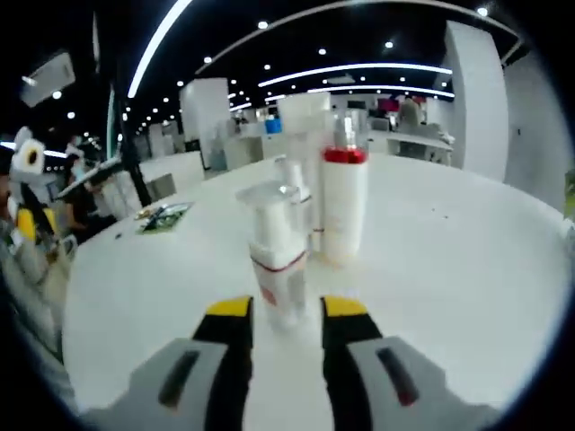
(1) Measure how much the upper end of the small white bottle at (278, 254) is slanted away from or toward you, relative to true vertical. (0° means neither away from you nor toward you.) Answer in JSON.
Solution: {"direction": "away", "degrees": 5}
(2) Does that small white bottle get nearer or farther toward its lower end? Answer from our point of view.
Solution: Farther
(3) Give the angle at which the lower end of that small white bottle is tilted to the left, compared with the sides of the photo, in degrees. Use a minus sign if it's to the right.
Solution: -7
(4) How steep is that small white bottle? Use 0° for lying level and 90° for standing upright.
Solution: 85 degrees
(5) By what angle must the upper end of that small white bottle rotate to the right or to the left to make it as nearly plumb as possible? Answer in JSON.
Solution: {"turn": "left", "degrees": 2}
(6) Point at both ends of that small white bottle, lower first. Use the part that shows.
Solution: (288, 327) and (269, 181)
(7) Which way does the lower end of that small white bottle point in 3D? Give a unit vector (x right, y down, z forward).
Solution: [0.08, 0.92, 0.38]
